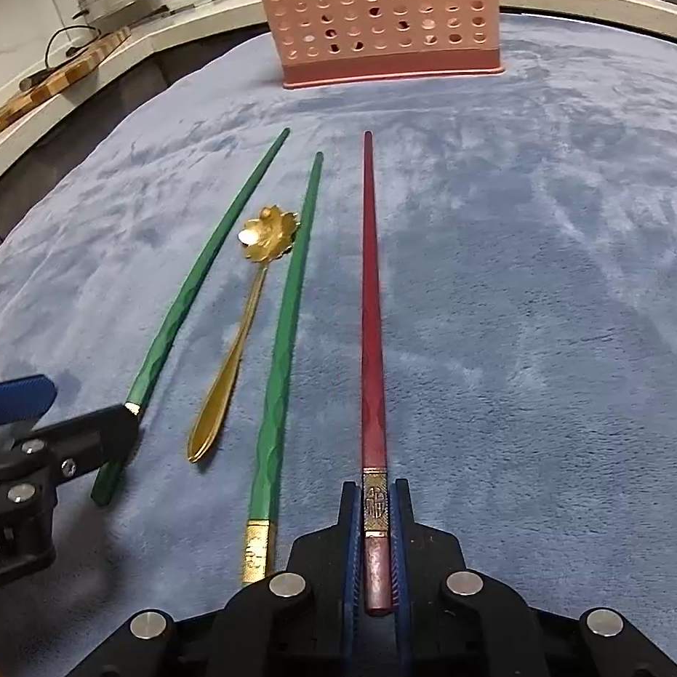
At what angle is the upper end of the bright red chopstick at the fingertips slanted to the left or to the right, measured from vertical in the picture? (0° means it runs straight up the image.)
1 deg left
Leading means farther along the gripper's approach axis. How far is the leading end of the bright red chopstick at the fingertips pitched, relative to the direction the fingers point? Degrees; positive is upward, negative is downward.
40
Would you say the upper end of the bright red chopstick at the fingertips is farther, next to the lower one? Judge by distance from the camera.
yes
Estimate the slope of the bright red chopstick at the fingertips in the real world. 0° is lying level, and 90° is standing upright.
3 deg
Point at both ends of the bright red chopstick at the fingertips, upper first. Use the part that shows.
(367, 131) and (378, 614)
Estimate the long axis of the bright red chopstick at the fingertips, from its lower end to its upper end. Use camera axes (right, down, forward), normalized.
(0.03, -0.76, 0.65)
